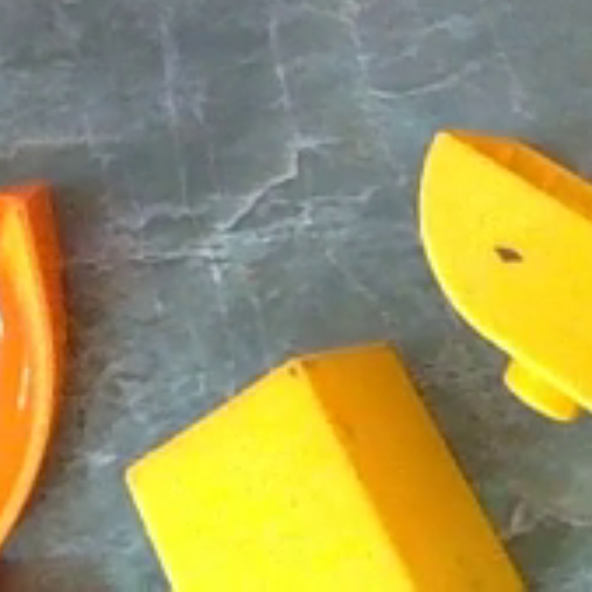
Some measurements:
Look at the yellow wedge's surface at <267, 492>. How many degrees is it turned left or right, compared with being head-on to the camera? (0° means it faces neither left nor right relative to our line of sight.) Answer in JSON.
{"direction": "left", "degrees": 28}
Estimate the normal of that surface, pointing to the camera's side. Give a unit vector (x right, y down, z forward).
(-0.44, 0.04, -0.90)
